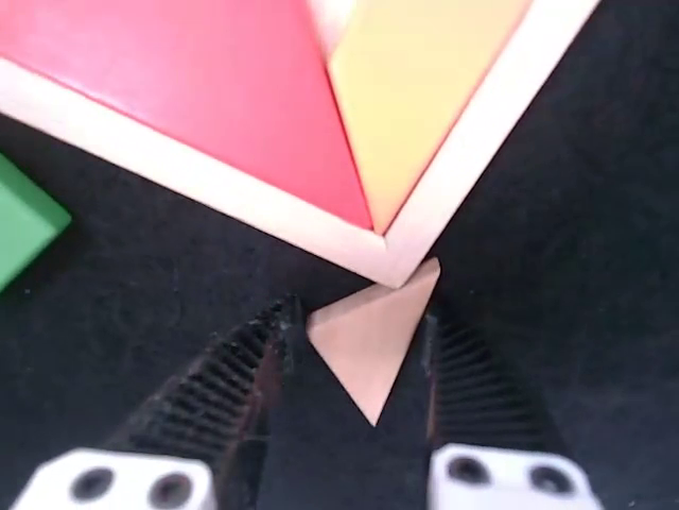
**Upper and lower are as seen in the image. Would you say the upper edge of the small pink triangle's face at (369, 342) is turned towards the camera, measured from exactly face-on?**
Yes.

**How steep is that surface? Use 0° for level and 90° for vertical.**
3°.

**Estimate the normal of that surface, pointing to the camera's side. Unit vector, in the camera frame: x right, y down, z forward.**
[-0.01, 0.44, -0.90]

